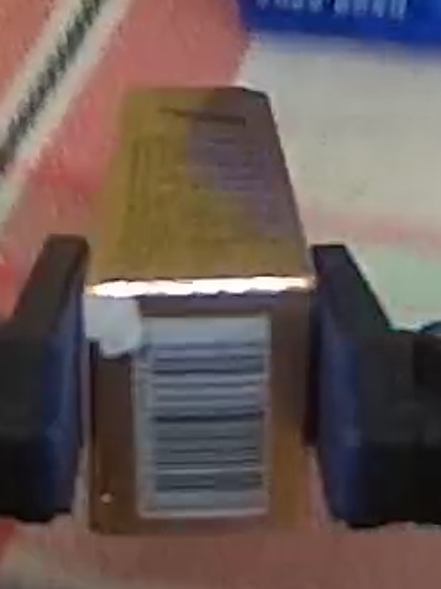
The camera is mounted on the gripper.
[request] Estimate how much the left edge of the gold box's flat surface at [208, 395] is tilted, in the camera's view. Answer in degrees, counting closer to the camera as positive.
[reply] 0
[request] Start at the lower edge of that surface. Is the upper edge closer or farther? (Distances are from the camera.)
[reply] Closer.
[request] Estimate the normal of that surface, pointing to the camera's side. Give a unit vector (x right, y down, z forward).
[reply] (0.01, 0.37, -0.93)
